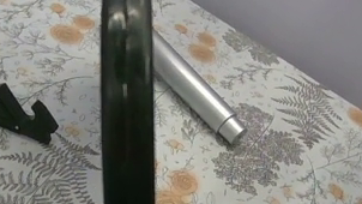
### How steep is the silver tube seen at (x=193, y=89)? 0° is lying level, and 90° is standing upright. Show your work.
Ends: lower (x=239, y=138); upper (x=147, y=38)
Axis, upper to lower (right, down, forward): [0.62, 0.69, -0.36]
Up: [0.35, -0.73, -0.58]
Result: 4 degrees.

